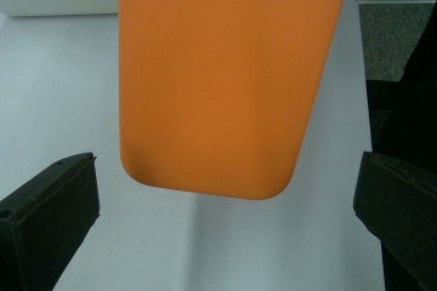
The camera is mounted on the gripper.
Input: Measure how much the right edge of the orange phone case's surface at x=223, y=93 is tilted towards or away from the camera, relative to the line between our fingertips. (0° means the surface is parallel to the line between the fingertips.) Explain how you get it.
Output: Normal (right, down, forward): [-0.01, 0.35, -0.94]
Line between the fingertips: [1.00, 0.00, 0.08]
Result: towards by 5 deg
